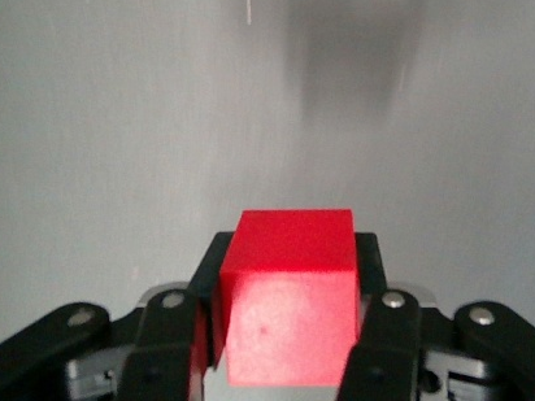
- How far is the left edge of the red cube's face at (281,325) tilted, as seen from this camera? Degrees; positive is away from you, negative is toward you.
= 4
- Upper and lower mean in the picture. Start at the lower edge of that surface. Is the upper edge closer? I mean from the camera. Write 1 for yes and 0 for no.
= 1
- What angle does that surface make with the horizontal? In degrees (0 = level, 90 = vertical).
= 13°.
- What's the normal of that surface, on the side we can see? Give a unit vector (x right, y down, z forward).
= (-0.10, 0.36, -0.93)
